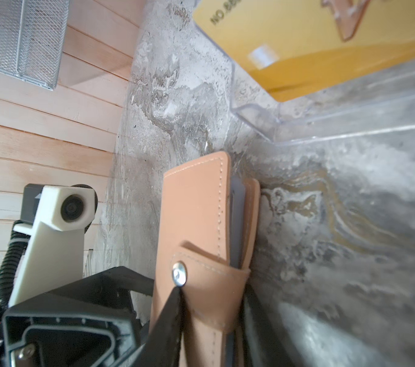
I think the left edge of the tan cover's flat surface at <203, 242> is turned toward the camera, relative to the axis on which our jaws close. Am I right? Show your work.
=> Normal (right, down, forward): (-0.71, -0.23, -0.67)
Line between the fingertips: (1.00, 0.00, 0.00)
Result: No
